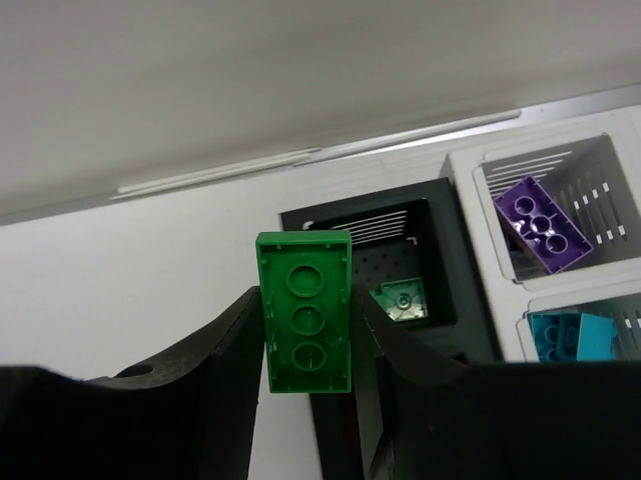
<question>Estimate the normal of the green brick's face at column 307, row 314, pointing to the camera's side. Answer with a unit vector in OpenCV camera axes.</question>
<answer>(0.03, 0.30, -0.95)</answer>
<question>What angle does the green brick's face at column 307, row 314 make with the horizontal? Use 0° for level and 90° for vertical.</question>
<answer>32 degrees</answer>
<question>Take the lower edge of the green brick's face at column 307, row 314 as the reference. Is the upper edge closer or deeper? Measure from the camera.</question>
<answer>closer</answer>
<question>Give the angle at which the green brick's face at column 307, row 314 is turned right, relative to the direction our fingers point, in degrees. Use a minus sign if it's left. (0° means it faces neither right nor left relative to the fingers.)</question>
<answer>3</answer>
